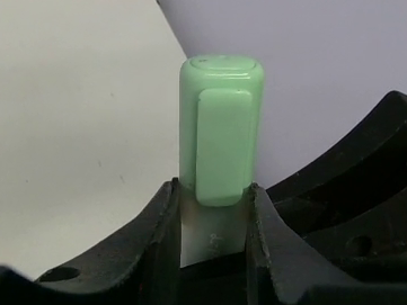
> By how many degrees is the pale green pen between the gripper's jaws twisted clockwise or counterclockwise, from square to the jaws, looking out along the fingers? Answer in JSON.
{"direction": "clockwise", "degrees": 4}
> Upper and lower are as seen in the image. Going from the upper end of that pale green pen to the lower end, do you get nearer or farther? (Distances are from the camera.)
Farther.
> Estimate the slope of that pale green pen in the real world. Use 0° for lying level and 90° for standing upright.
45 degrees.
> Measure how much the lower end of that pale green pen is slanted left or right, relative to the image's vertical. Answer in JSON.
{"direction": "left", "degrees": 4}
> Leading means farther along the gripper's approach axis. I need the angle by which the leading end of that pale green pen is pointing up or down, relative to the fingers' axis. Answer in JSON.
{"direction": "up", "degrees": 72}
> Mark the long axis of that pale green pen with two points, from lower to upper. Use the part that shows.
(210, 267) and (224, 55)
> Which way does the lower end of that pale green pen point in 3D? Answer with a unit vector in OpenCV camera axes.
[-0.04, 0.83, 0.56]
